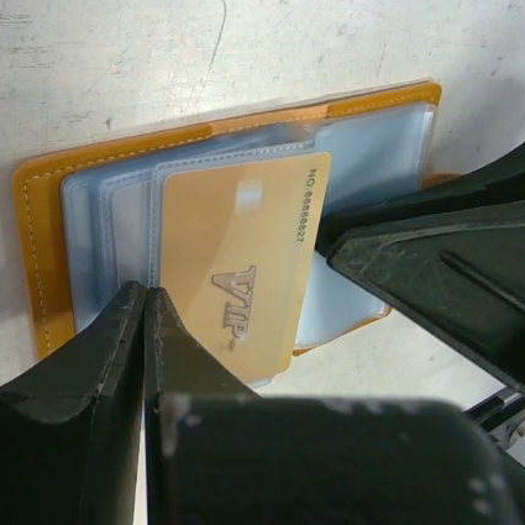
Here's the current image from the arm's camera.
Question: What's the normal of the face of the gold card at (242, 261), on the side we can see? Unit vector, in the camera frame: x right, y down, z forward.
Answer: [0.54, 0.48, -0.69]

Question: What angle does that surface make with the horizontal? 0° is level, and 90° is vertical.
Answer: 7°

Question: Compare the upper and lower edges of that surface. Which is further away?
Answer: lower

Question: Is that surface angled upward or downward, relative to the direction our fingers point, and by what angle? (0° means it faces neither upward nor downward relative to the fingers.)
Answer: up by 22°

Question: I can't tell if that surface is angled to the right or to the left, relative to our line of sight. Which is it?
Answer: right

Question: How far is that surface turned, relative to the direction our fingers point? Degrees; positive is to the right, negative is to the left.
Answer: 26

